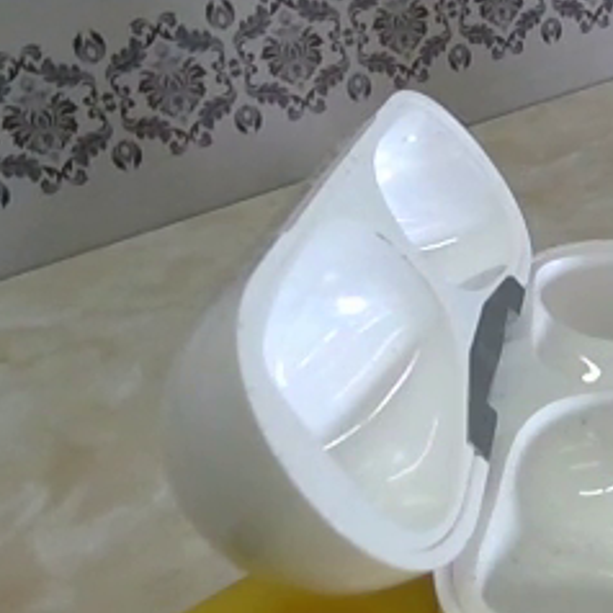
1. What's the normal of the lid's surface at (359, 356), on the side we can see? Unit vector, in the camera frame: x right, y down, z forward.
x=0.61, y=-0.49, z=-0.62
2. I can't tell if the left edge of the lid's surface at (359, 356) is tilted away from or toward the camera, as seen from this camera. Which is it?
Toward
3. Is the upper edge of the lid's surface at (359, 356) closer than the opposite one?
No
